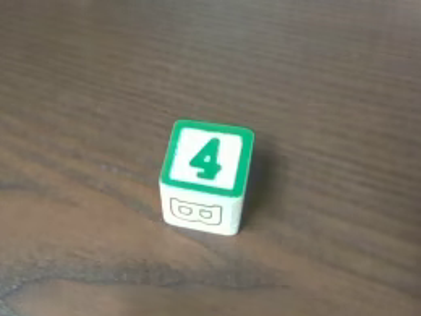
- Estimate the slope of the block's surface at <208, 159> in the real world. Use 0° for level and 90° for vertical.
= 2 deg.
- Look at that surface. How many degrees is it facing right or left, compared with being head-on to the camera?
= 0 deg.
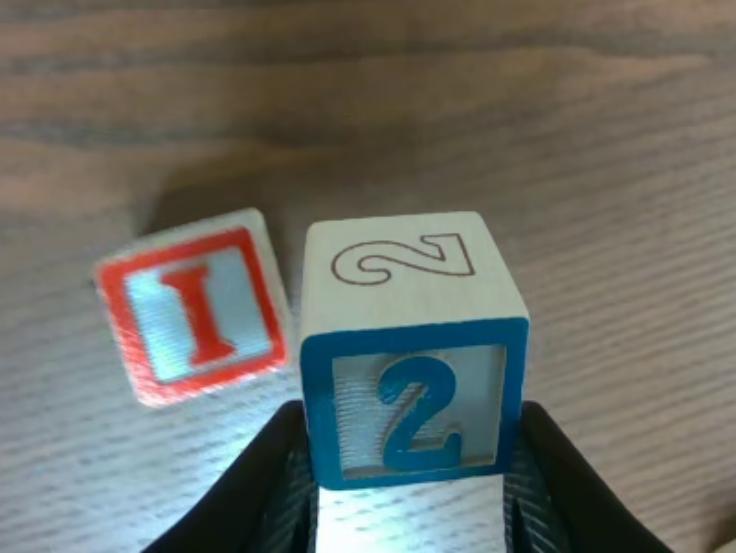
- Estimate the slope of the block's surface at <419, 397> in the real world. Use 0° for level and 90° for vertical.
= 15 deg.
